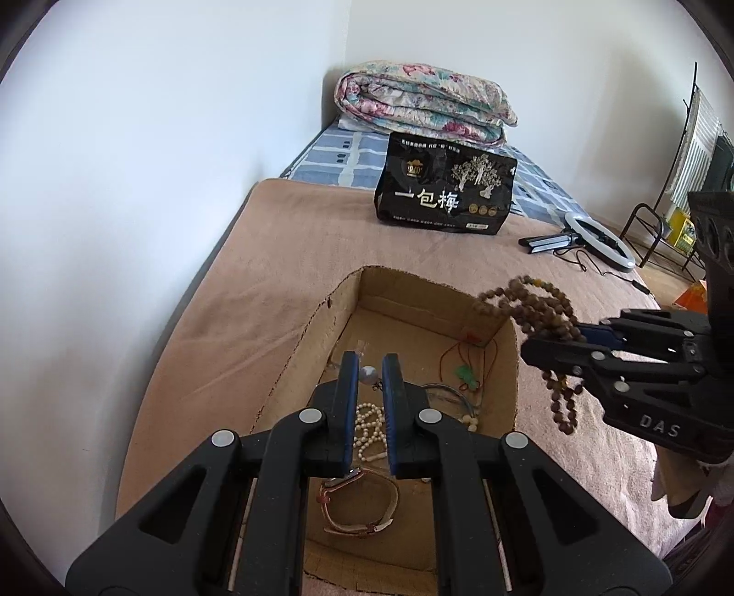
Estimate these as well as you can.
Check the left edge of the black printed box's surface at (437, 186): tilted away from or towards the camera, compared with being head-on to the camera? Towards the camera.
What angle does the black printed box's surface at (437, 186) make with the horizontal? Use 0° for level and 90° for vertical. 72 deg.
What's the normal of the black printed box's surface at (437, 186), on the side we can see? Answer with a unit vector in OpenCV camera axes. x=0.13, y=0.48, z=-0.87
